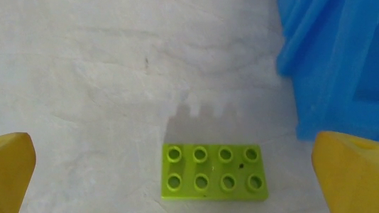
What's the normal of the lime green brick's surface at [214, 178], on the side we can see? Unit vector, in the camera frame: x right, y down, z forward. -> x=0.09, y=-0.43, z=-0.90
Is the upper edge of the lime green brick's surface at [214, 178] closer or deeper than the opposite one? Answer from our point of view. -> deeper
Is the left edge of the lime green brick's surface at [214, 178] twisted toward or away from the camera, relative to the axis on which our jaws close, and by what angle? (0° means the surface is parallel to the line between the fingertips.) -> 2 deg toward
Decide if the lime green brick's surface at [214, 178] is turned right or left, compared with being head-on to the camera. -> right
